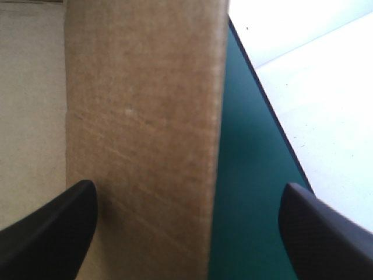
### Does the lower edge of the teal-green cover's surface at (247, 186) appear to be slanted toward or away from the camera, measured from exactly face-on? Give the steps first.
Normal (right, down, forward): (0.00, 0.23, -0.97)
Result: away

